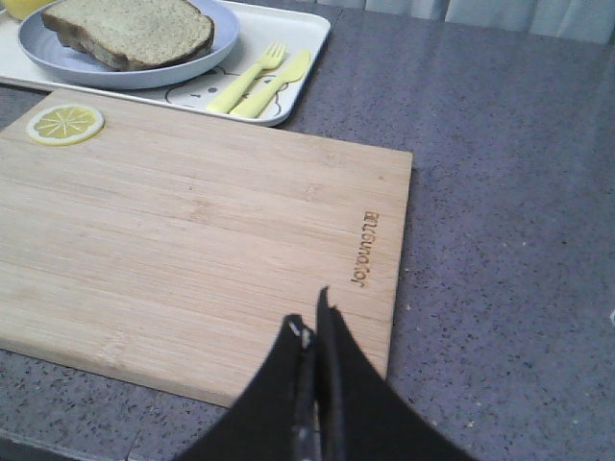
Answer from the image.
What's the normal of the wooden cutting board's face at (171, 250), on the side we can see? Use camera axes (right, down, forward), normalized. (0.06, -0.70, -0.71)
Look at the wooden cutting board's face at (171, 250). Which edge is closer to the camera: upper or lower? lower
